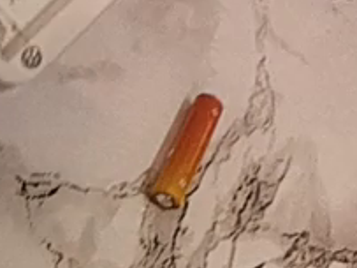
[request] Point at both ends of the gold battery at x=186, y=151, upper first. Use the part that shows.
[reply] x=210, y=95 and x=161, y=206
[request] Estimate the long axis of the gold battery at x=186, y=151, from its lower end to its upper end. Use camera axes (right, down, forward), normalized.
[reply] [0.35, -0.71, 0.61]
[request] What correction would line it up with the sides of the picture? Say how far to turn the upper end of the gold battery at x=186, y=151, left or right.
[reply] turn it left by 24°
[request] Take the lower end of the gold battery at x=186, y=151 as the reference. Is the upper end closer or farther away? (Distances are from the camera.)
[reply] farther away
